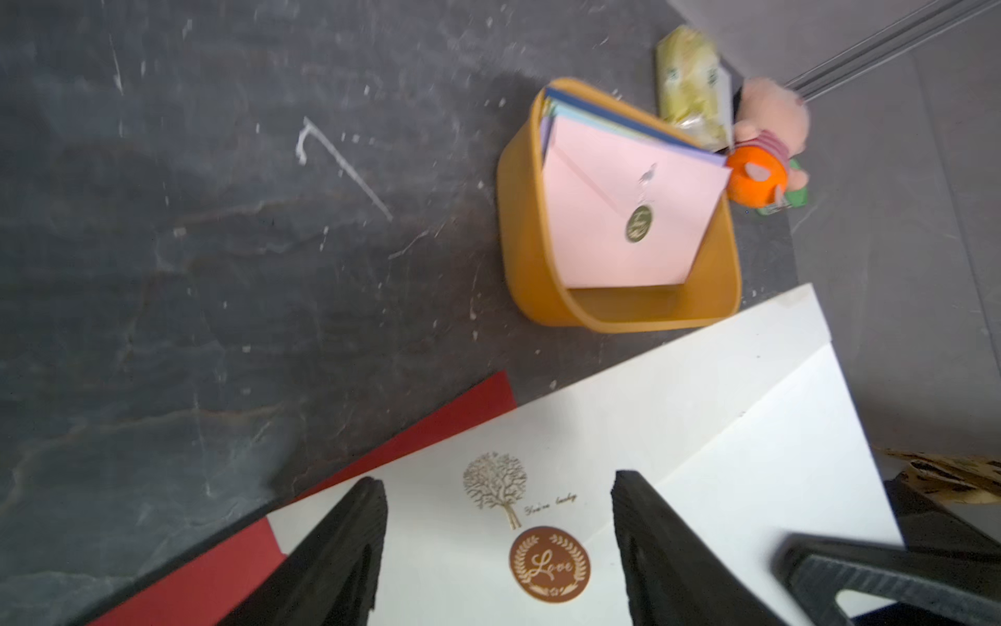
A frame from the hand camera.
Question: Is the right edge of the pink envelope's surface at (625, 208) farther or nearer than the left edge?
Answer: Farther.

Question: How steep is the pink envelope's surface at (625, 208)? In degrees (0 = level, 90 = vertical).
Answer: 35°.

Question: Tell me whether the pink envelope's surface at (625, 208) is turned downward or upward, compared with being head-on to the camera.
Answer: Down.

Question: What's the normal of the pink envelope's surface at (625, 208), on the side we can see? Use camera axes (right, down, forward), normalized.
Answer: (0.49, 0.44, -0.75)

